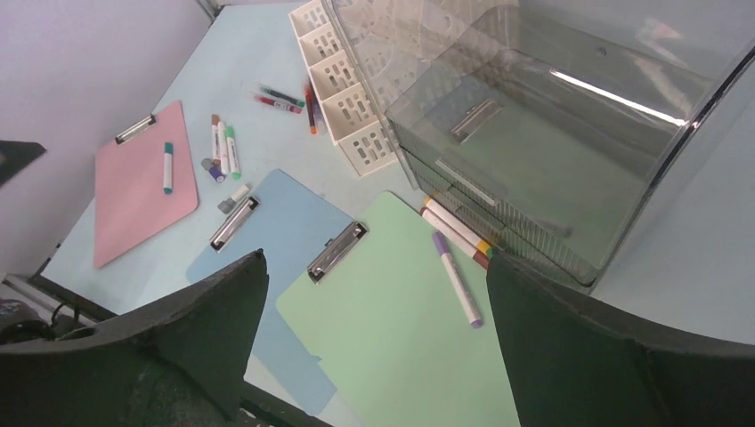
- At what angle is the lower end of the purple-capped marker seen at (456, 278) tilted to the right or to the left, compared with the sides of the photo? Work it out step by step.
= Ends: lower (478, 327); upper (434, 232)
Result: Right by 25°
